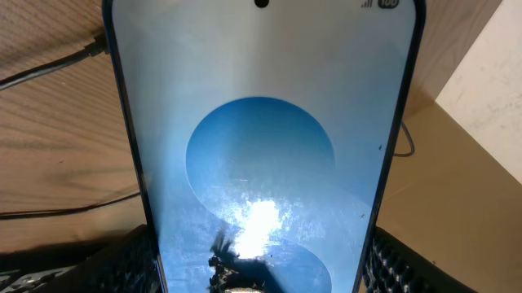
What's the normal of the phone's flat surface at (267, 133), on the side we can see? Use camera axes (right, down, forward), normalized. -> x=-0.07, y=0.44, z=-0.89
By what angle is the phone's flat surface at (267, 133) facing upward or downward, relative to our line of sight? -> downward by 23 deg
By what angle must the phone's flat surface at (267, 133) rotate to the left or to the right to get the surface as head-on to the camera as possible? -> turn it to the right by 3 deg
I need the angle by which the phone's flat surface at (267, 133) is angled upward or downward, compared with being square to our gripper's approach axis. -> 0 deg
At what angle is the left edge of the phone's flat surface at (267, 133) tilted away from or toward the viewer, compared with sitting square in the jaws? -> away from the viewer by 3 deg
